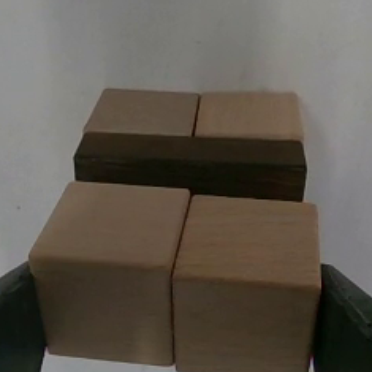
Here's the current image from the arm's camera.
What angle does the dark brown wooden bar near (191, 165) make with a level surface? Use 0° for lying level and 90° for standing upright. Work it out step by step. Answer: Ends: right (306, 174); left (75, 156)
Axis, left to right (right, down, forward): (0.99, 0.08, -0.07)
Up: (-0.08, 0.53, -0.85)
Result: 1 degree
